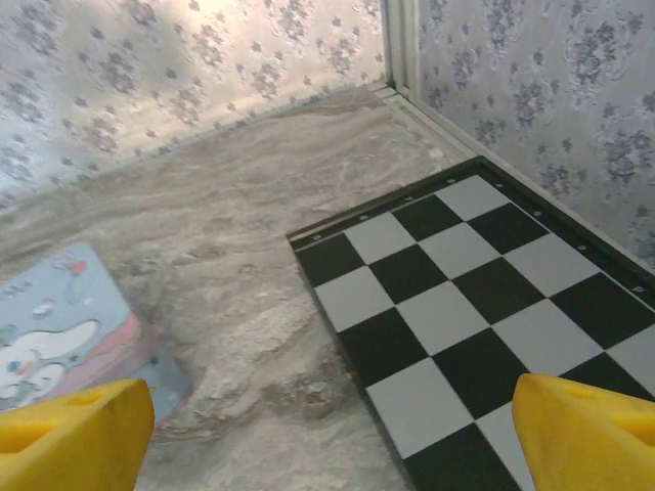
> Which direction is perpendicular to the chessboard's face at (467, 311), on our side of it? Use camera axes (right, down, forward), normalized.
(-0.18, -0.70, -0.70)
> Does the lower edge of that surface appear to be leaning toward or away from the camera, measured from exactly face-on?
Toward the camera.
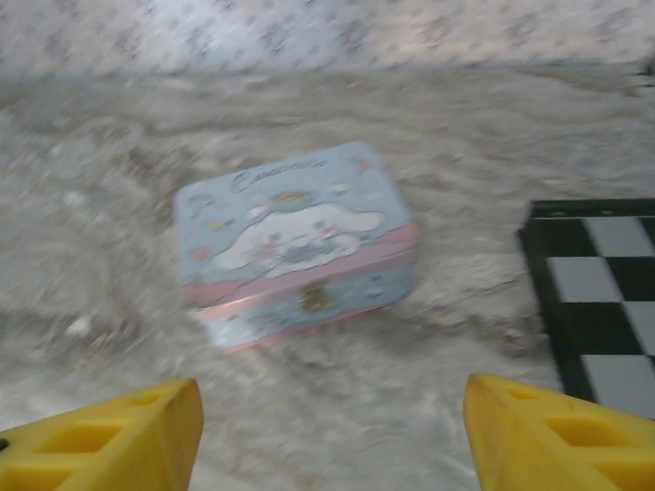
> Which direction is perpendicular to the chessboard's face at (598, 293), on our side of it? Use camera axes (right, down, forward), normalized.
(-0.09, -0.61, -0.79)
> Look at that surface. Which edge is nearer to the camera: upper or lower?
The lower edge.
